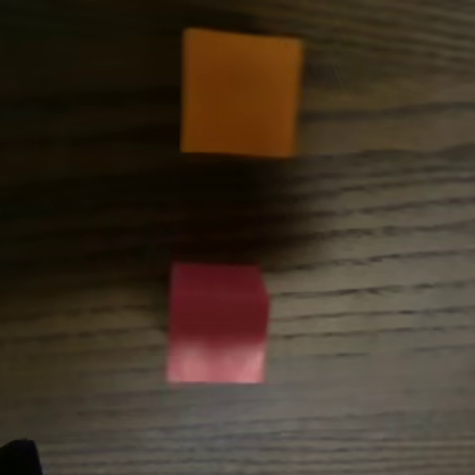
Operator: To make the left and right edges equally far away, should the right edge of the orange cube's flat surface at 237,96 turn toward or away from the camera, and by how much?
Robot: turn it 5 deg toward the camera
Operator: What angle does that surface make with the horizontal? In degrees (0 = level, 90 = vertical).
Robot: 2 deg
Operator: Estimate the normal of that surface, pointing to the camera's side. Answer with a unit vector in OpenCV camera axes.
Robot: x=0.10, y=0.26, z=-0.96
